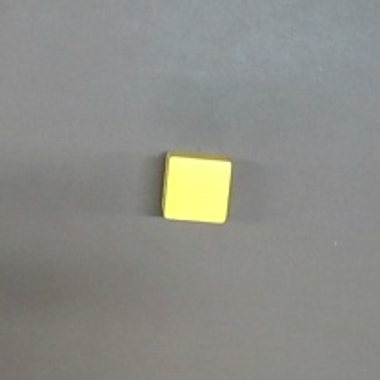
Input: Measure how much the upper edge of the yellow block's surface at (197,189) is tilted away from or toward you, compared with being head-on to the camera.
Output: 8° toward me
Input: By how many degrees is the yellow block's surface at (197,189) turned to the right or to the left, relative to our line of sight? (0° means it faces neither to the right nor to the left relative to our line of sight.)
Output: 2° to the right
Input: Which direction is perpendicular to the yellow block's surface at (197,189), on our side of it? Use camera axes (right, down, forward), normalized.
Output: [0.02, 0.14, -0.99]
